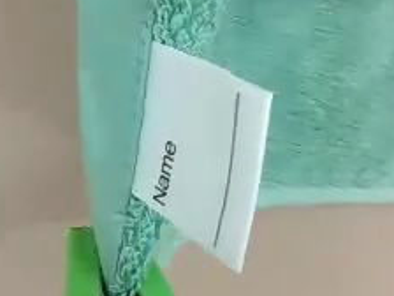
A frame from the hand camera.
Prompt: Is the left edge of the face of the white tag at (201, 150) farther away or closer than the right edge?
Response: farther away

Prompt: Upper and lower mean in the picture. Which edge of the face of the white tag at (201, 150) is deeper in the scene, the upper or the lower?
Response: lower

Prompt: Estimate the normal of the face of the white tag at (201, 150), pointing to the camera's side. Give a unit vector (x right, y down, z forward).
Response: [-0.62, 0.13, -0.78]

